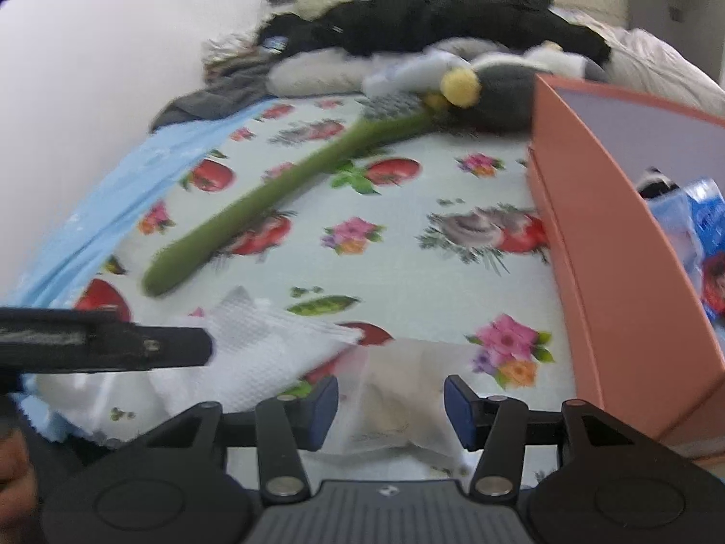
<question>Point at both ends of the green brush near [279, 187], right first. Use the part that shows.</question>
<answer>[426, 100] and [146, 293]</answer>
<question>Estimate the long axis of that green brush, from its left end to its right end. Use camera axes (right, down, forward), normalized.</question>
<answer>(0.65, -0.61, 0.45)</answer>
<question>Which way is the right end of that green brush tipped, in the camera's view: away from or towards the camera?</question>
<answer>Away from the camera.</answer>
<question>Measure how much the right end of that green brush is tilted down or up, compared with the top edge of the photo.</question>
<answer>34° up.</answer>
